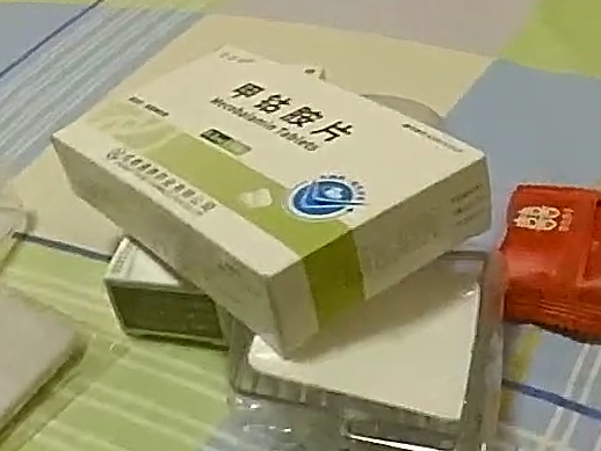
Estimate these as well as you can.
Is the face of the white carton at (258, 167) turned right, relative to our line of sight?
no
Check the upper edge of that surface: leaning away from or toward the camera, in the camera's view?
away from the camera
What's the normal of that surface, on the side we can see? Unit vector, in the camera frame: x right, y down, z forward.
(-0.16, -0.79, -0.60)
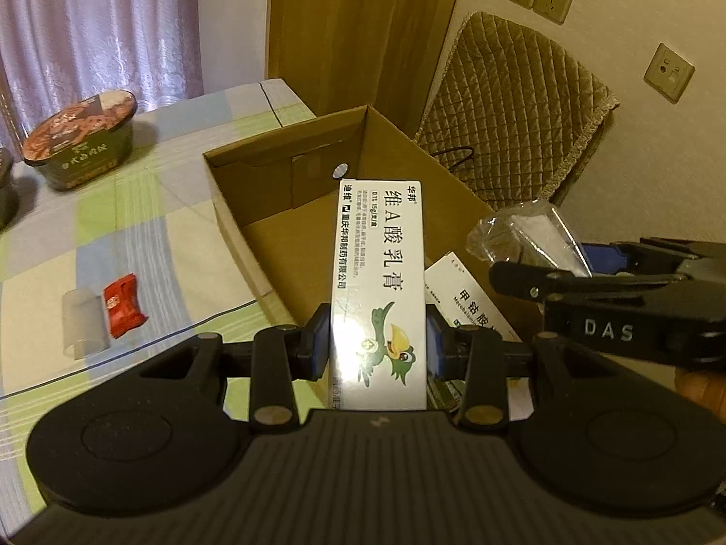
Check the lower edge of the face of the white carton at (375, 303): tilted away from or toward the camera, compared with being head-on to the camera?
toward the camera
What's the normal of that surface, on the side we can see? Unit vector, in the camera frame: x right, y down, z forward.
(0.00, -0.34, -0.94)
